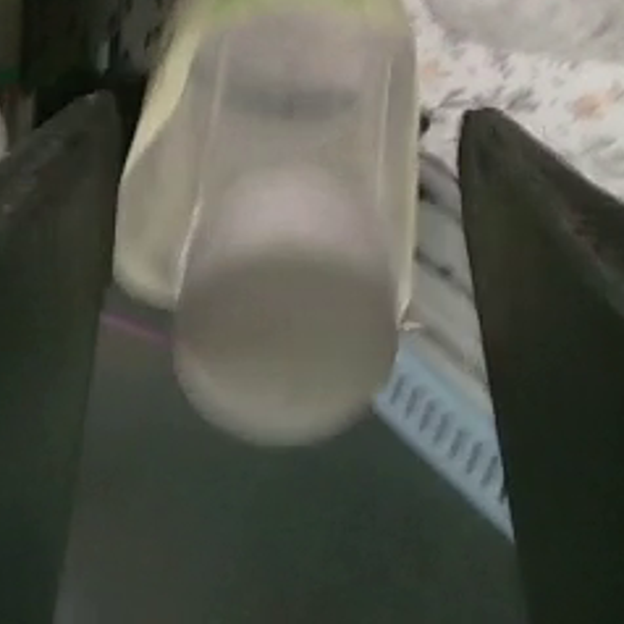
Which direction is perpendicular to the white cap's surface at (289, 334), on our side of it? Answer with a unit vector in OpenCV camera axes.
x=0.05, y=0.48, z=-0.88
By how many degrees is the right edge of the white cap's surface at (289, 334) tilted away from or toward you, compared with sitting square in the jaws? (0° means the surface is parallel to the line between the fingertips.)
Away from me by 2 degrees
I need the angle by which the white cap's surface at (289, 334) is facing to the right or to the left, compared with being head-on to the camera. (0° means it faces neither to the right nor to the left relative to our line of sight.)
To the right by 2 degrees
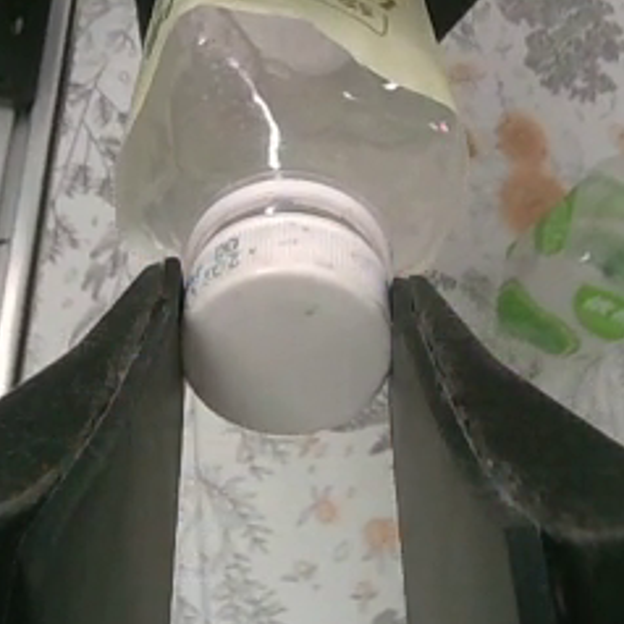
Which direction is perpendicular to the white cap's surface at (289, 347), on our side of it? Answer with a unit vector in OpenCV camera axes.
x=0.02, y=0.58, z=-0.82
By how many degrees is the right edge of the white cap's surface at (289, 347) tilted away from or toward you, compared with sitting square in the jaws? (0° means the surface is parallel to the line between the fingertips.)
Away from me by 1 degree
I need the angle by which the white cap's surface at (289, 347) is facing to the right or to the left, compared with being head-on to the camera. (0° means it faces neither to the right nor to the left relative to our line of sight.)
0 degrees
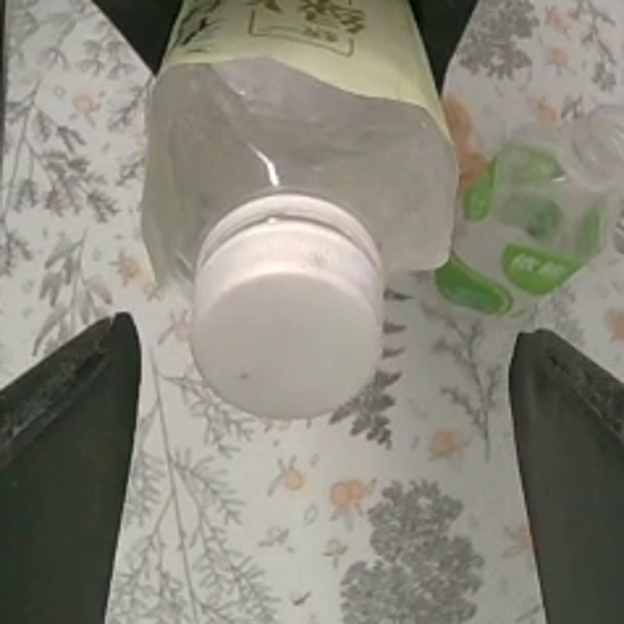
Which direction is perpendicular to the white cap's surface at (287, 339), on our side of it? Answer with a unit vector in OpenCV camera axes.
x=0.07, y=0.59, z=-0.81
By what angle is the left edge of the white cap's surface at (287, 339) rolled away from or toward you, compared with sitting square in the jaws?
Toward me by 6 degrees
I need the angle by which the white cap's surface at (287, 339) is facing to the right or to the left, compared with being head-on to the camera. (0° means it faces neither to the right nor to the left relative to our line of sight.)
To the right by 4 degrees
